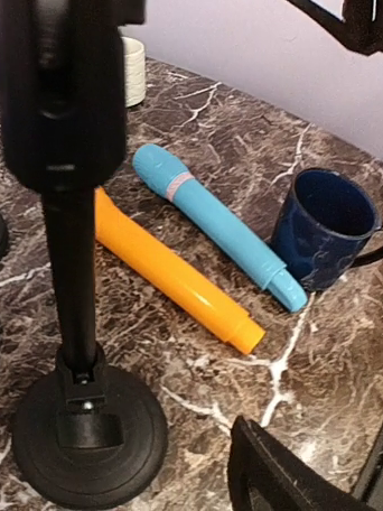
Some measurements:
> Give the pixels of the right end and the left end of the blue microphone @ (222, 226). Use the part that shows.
(303, 306) and (138, 151)
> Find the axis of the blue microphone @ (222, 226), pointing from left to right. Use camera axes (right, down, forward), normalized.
[0.66, 0.67, -0.33]
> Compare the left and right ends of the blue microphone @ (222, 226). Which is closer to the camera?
Right.
